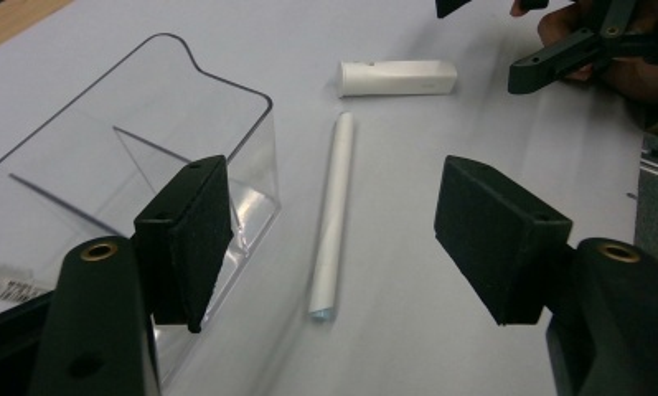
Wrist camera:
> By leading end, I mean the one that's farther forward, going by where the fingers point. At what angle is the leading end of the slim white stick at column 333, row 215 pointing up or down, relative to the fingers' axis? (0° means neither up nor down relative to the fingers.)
Up by 41 degrees
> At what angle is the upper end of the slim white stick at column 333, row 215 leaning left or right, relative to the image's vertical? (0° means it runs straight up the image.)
Right by 8 degrees
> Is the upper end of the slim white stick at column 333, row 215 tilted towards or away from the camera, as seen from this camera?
Away from the camera
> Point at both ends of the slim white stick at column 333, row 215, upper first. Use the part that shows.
column 347, row 112 and column 319, row 319
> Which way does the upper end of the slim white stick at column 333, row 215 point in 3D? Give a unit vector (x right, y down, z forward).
[0.12, -0.84, 0.53]
